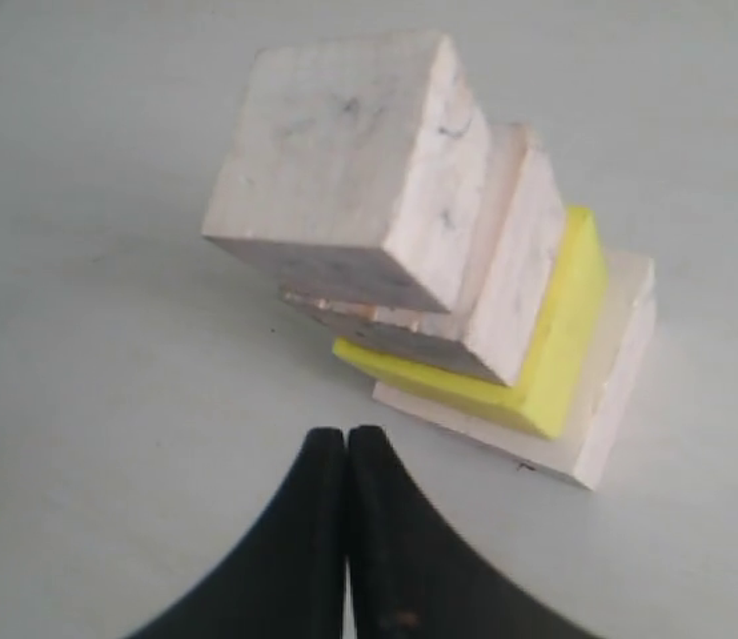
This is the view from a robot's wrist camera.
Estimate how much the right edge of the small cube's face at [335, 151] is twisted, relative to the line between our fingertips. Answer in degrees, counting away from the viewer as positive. -27
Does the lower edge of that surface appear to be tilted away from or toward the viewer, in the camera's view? toward the viewer
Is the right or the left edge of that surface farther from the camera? the left edge
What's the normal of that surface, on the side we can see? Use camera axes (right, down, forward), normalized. [-0.39, -0.26, -0.89]
